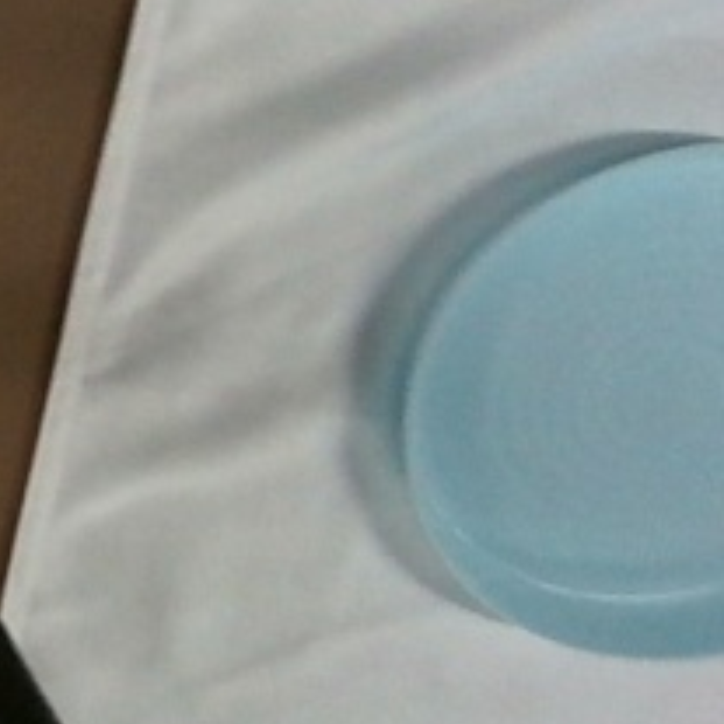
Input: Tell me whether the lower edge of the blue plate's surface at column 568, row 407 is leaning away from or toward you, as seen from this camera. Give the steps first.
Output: Normal (right, down, forward): (0.41, 0.34, -0.85)
Result: away
